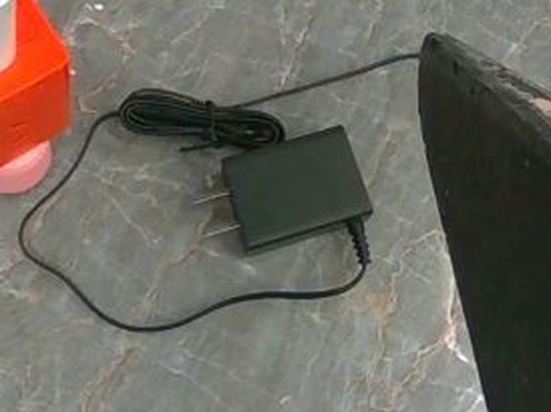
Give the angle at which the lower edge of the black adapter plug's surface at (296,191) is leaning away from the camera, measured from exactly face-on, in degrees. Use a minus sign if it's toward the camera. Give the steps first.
Normal (right, down, forward): x=0.07, y=-0.11, z=-0.99
Result: -7

